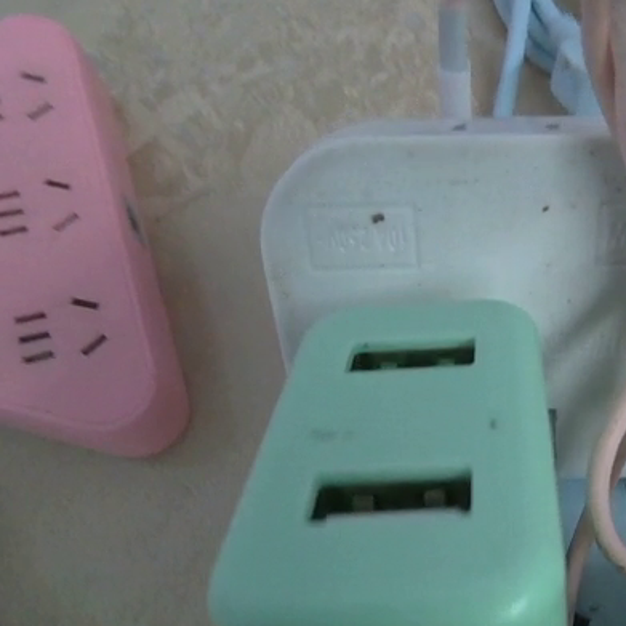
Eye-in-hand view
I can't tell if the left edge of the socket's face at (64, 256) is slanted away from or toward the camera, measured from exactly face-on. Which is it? Away
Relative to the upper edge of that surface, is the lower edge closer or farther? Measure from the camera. Closer
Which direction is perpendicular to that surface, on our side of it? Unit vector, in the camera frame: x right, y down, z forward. (-0.10, -0.42, -0.90)
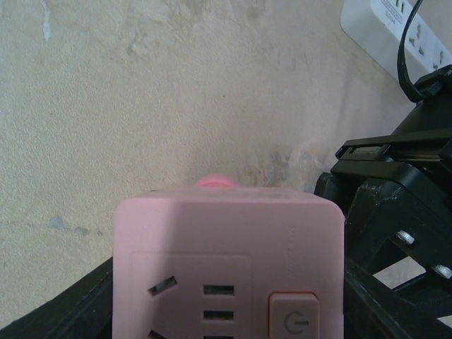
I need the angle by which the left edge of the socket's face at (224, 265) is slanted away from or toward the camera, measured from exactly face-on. Toward by 1°
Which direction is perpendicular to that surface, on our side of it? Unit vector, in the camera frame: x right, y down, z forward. (0.02, -0.04, -1.00)
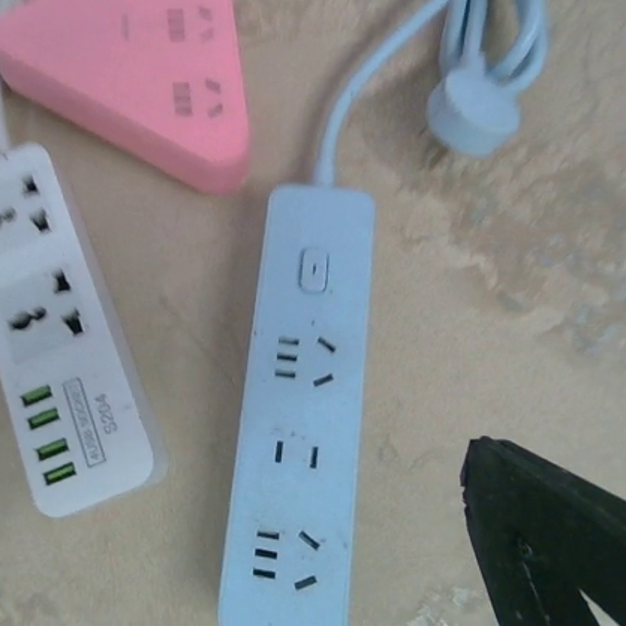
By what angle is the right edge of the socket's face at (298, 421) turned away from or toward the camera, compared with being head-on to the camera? Away by 4°
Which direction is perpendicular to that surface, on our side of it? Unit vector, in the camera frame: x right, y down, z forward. (0.09, -0.25, -0.96)
